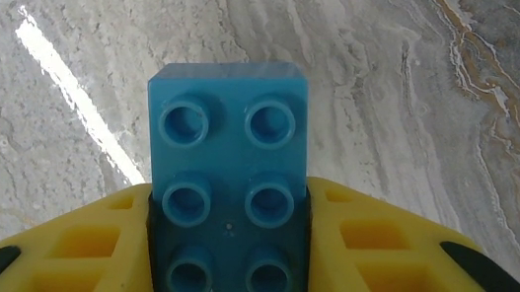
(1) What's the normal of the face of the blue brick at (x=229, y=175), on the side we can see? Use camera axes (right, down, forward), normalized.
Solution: x=0.06, y=0.31, z=-0.95
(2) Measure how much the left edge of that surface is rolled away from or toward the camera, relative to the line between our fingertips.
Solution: away by 2 degrees
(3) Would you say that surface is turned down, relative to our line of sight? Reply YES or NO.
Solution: YES
